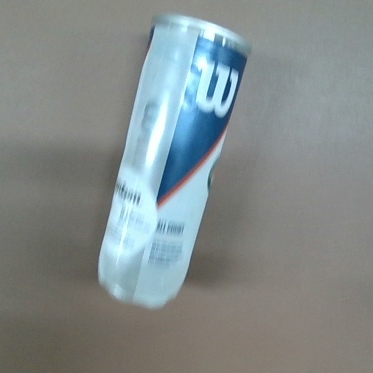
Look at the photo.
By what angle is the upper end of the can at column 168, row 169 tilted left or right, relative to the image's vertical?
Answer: 14 deg right
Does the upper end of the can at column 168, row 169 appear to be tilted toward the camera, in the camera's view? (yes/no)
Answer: yes
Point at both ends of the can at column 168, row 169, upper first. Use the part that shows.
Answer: column 206, row 21 and column 133, row 304
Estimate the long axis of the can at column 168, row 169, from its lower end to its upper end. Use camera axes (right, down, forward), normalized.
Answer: [0.27, -0.95, -0.16]
